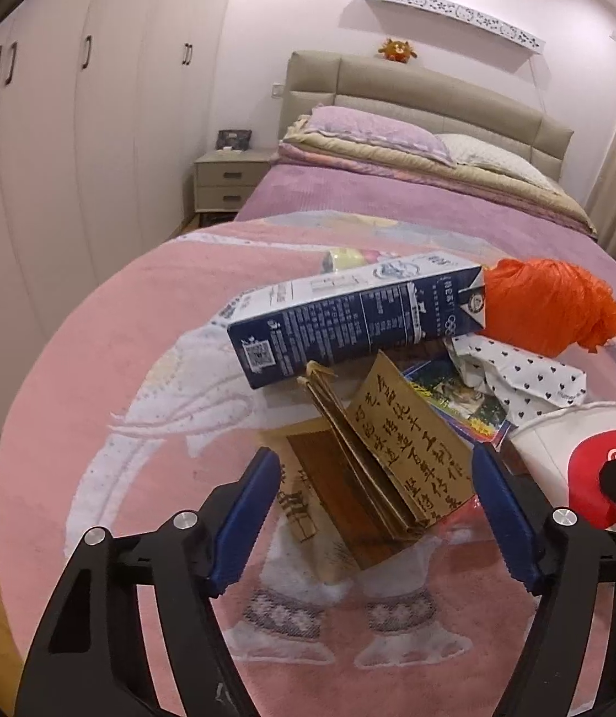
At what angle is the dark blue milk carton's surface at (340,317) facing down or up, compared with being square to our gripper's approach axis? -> 5° down
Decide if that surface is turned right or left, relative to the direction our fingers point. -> right
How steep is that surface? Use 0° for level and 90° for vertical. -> 62°
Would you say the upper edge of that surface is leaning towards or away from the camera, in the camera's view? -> towards the camera
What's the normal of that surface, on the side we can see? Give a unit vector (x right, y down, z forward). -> x=-0.02, y=0.32, z=-0.95
